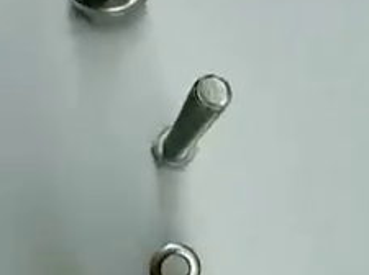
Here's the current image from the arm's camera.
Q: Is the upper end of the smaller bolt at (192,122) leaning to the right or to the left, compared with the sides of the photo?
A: Right.
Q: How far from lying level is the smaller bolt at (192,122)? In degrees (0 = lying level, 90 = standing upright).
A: 88 degrees.
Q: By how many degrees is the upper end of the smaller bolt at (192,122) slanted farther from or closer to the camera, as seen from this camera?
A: Closer by 69 degrees.
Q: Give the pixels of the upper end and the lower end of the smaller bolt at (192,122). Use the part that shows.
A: (223,78) and (161,166)
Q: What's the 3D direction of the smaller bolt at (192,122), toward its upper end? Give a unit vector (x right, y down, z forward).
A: x=0.21, y=-0.29, z=-0.93
